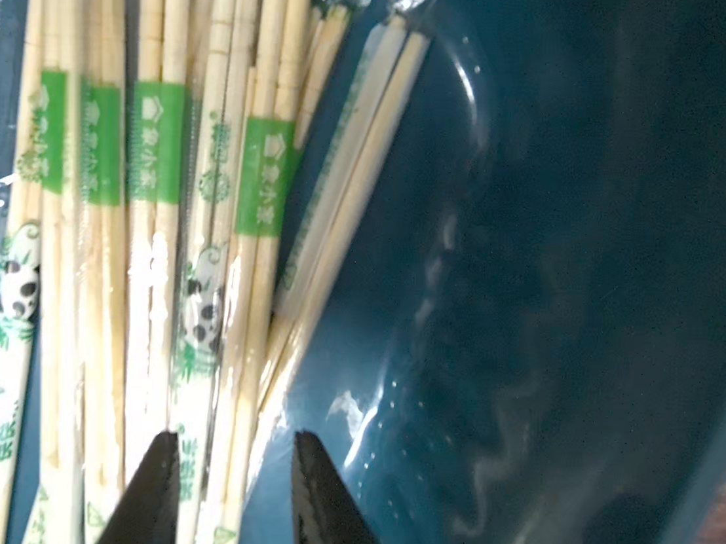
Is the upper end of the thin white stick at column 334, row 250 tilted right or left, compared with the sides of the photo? right
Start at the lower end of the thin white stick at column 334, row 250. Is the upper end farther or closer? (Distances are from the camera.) closer
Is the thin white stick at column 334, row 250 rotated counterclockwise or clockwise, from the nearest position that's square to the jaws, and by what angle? clockwise by 22°
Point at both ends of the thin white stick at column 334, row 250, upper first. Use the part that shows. column 421, row 33 and column 246, row 470
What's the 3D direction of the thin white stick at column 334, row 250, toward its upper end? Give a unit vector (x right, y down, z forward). x=0.40, y=-0.90, z=-0.14
